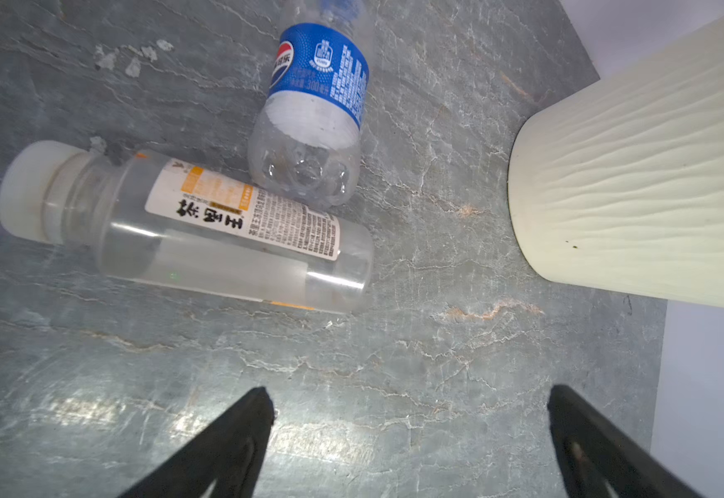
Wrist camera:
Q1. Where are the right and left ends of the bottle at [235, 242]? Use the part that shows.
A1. [368, 278] and [3, 179]

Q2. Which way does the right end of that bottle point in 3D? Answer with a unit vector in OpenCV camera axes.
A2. [0.88, 0.27, 0.38]

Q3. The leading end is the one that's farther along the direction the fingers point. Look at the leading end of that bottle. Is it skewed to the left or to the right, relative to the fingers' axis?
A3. Right

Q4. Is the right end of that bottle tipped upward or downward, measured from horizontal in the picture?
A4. Down

